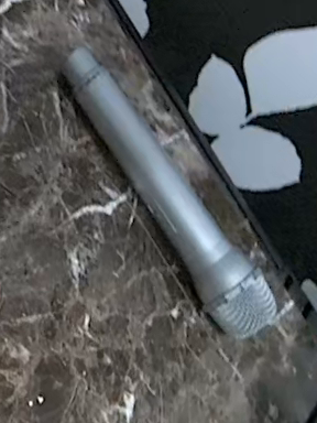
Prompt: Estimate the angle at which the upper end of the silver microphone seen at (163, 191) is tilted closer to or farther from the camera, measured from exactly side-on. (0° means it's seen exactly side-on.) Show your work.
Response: Ends: upper (70, 53); lower (258, 332)
Axis, lower to upper (right, down, forward): (-0.58, -0.81, 0.05)
Result: 4 degrees farther from the camera

